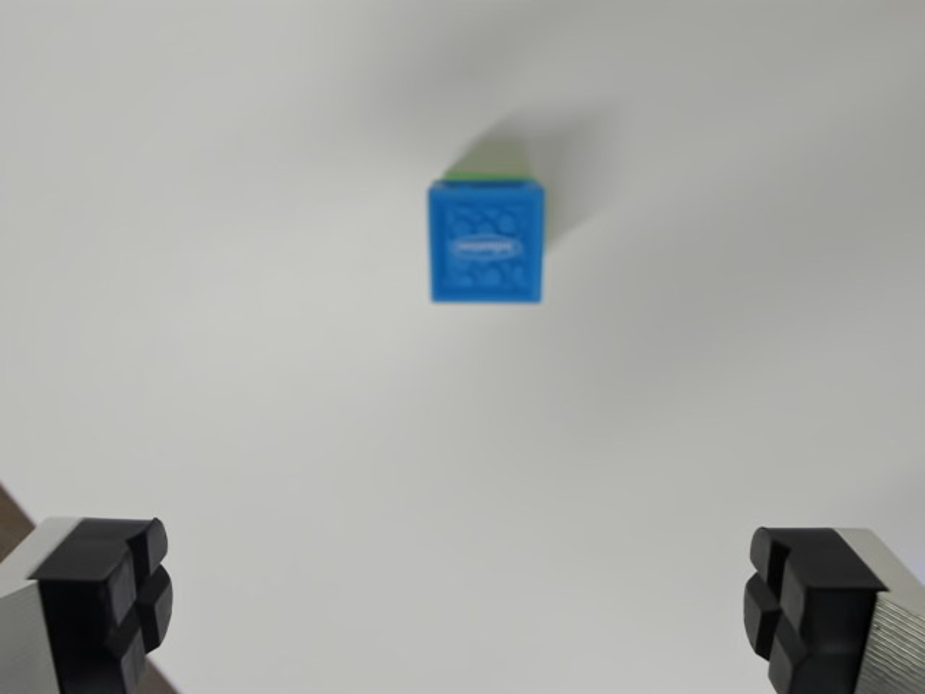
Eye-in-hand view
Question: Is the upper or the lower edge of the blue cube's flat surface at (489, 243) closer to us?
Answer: Upper

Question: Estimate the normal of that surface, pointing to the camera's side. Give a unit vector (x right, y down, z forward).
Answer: x=-0.02, y=0.28, z=-0.96

